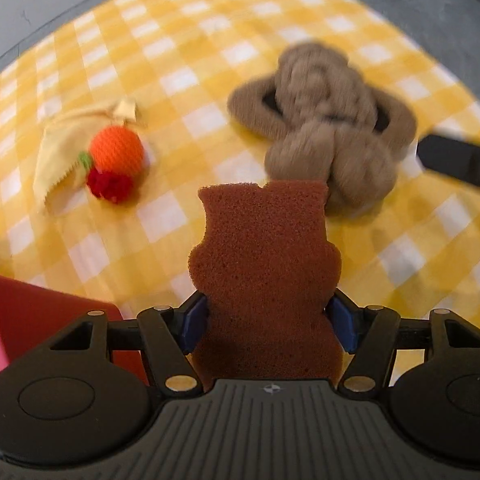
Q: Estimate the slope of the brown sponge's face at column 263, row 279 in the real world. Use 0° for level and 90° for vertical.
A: 15 deg
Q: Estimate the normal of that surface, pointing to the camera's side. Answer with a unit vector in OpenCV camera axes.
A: [-0.12, 0.00, -0.99]
